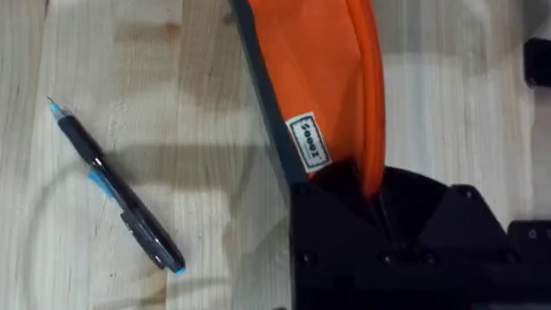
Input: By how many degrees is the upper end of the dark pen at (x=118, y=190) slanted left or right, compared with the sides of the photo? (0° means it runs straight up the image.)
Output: 36 degrees left
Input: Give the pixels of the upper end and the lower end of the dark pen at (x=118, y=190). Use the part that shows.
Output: (x=49, y=97) and (x=180, y=273)
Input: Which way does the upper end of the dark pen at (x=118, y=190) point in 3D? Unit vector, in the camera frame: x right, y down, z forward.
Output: x=-0.59, y=-0.81, z=-0.01
